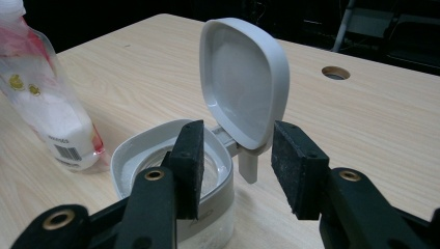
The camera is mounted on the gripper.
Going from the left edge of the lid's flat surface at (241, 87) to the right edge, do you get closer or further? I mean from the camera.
Closer.
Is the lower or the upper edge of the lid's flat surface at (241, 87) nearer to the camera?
The upper edge.
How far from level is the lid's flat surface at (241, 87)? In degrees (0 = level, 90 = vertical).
85 deg.
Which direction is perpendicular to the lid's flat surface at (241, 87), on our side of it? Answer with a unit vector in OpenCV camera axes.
[-0.81, 0.37, -0.46]
